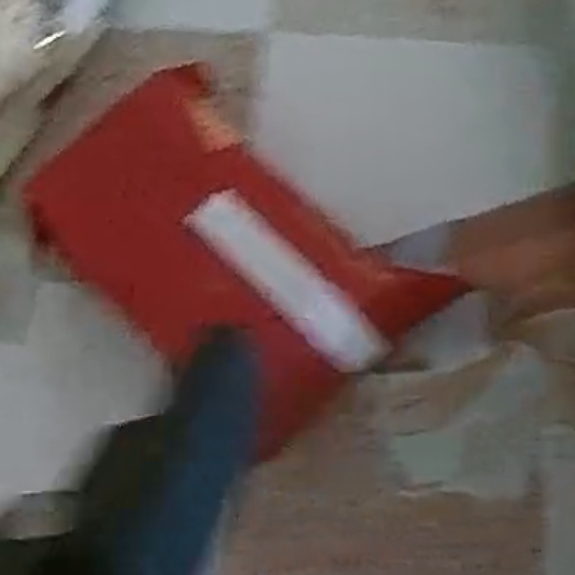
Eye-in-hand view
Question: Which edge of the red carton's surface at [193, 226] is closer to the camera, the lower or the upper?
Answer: the lower edge

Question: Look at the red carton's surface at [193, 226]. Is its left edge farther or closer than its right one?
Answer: farther

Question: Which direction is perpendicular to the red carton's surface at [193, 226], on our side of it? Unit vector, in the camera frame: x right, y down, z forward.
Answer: [-0.10, -0.27, -0.96]

